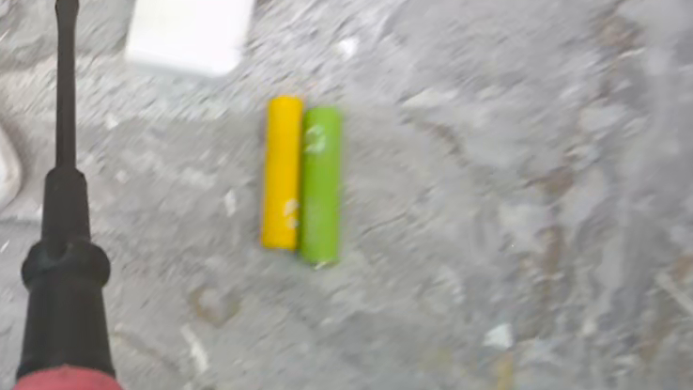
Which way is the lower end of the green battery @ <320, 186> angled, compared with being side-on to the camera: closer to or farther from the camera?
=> closer
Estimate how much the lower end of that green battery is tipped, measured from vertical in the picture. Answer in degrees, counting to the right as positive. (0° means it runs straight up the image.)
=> -2
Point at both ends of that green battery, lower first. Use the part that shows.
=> <317, 266> and <324, 106>
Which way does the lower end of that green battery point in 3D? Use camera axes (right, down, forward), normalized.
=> (-0.05, 0.98, -0.19)
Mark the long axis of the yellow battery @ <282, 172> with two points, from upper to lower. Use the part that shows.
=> <285, 96> and <278, 248>
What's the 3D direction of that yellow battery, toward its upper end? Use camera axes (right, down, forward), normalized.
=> (0.04, -0.98, 0.21)
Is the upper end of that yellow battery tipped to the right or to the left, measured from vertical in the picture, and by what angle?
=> right by 3 degrees
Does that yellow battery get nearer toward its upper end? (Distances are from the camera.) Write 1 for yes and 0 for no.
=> 0
